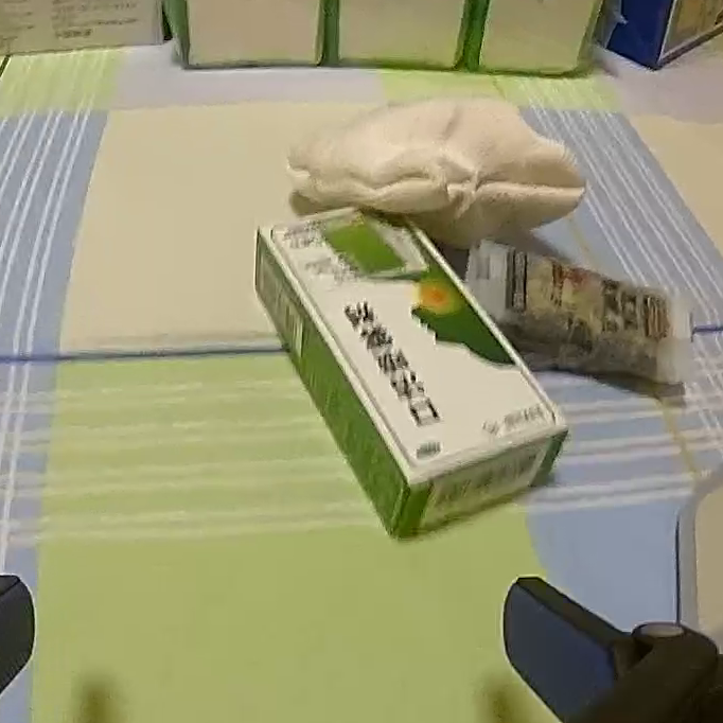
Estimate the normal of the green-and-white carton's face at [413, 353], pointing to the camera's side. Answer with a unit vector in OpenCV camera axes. (0.11, -0.67, -0.74)
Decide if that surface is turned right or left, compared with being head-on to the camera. Right.
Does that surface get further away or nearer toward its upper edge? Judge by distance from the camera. Further away.
